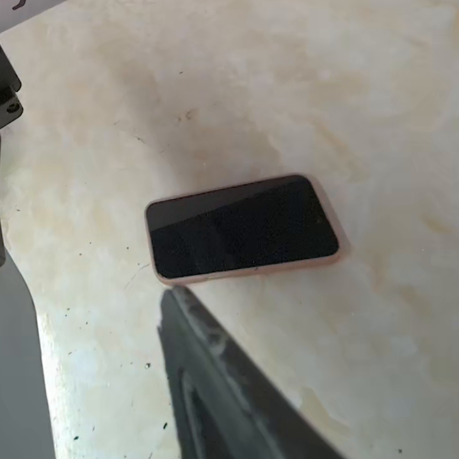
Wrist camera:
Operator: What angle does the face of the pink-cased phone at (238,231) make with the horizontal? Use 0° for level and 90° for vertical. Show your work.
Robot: Normal (right, down, forward): x=-0.07, y=-0.40, z=-0.91
Up: x=-0.06, y=-0.41, z=-0.91
Result: 1 degree.
